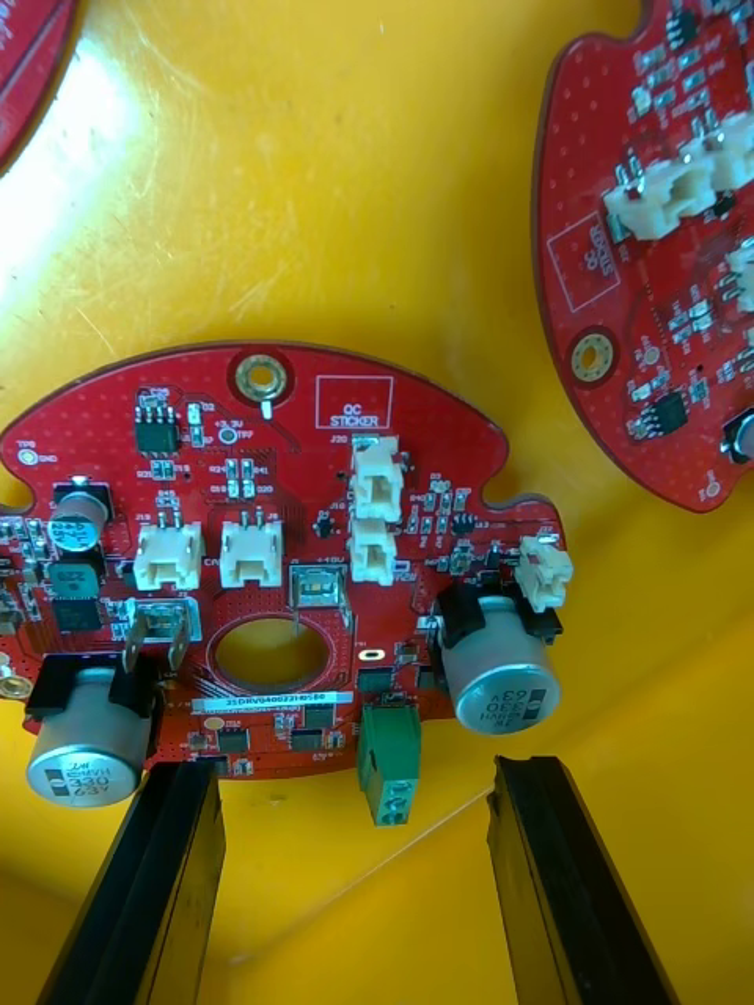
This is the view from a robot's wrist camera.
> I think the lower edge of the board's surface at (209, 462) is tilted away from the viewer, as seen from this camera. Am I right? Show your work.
Normal (right, down, forward): [0.14, 0.55, -0.82]
Result: yes
